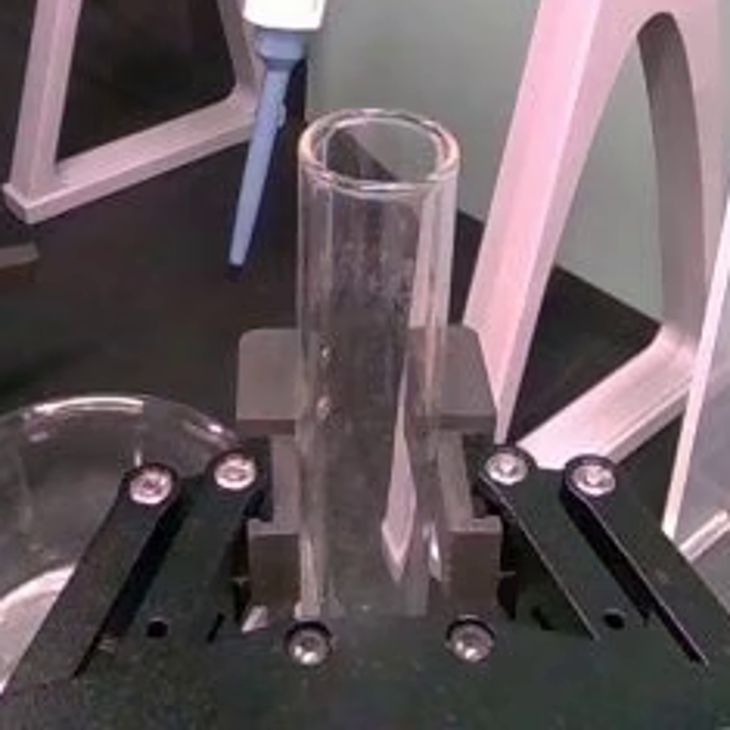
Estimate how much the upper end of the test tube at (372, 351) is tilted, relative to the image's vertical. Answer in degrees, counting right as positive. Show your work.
Ends: upper (377, 110); lower (366, 619)
Result: 1
